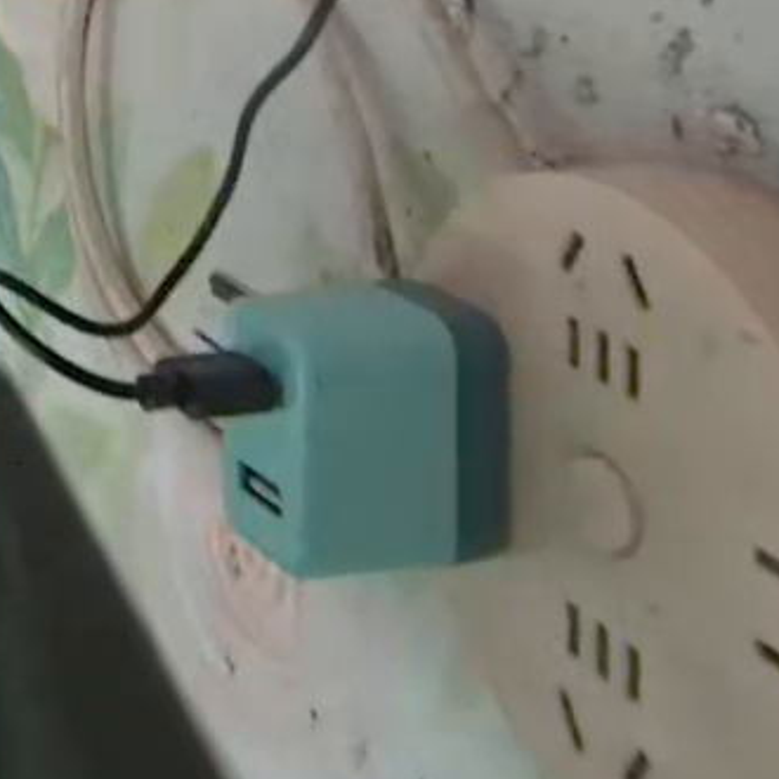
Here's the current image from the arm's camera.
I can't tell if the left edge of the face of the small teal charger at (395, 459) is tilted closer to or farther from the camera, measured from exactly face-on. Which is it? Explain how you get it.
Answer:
Normal (right, down, forward): (0.62, 0.28, -0.74)
Result: Closer to the camera
